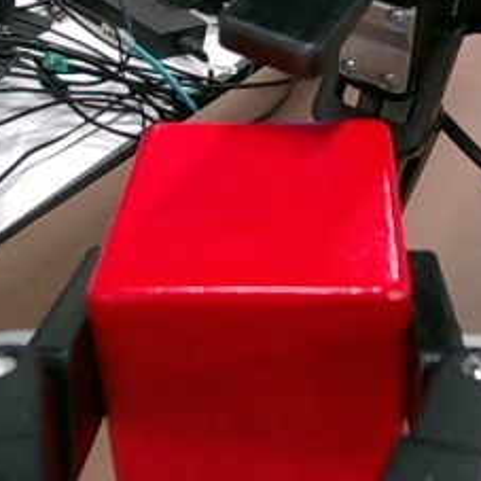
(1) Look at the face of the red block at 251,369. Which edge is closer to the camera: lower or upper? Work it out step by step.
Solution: Normal (right, down, forward): [-0.12, 0.61, -0.78]
Result: upper
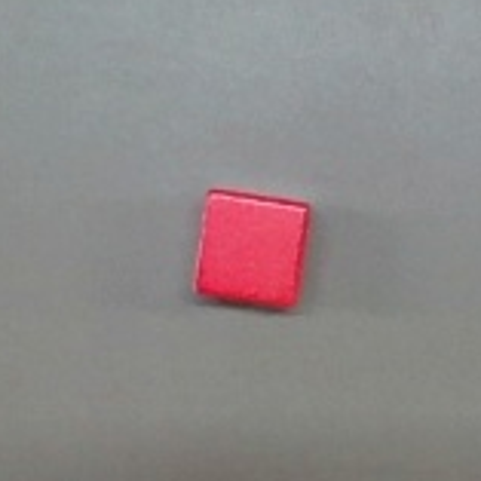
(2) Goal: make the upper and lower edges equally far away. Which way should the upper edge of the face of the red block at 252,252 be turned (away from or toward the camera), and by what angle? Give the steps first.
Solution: Normal (right, down, forward): [-0.06, 0.12, -0.99]
Result: turn it away from the camera by 7 deg
